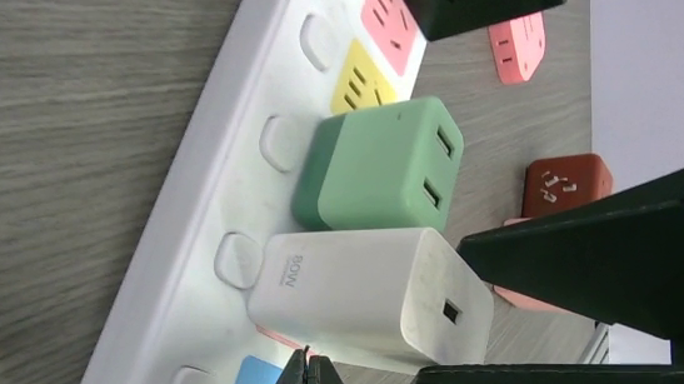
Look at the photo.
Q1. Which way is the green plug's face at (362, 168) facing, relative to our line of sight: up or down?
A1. Up.

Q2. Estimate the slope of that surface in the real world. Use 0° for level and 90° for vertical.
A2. 89°.

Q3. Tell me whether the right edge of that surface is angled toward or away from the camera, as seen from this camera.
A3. Toward.

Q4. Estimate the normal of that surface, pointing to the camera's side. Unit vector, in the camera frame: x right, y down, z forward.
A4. (-0.55, -0.50, -0.67)

